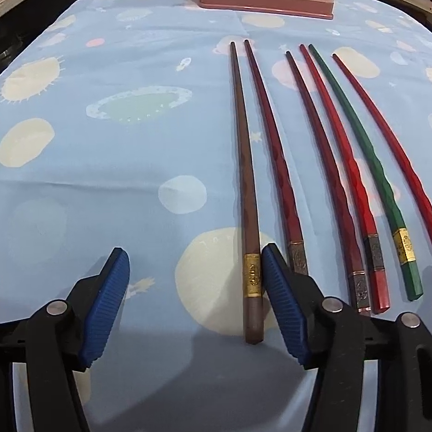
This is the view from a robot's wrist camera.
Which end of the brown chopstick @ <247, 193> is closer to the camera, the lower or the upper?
The lower end.

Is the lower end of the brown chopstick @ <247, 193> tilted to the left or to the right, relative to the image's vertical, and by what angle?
4 degrees to the right.

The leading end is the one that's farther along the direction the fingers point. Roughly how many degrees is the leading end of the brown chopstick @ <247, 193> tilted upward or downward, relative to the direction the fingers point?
38 degrees upward.

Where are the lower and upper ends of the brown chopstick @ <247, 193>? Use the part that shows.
<253, 344> and <231, 42>

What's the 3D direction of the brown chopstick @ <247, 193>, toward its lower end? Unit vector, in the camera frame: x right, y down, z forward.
x=0.00, y=0.87, z=-0.49

